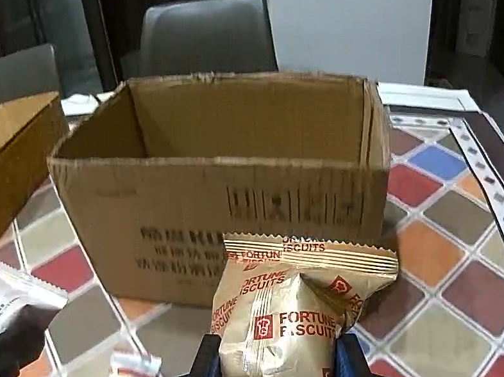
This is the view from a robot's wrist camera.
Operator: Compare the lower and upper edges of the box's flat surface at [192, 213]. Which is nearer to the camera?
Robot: Upper.
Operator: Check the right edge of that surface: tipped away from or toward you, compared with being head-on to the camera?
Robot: Toward.
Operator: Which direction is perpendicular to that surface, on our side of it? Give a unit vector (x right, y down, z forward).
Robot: (-0.19, 0.61, -0.77)
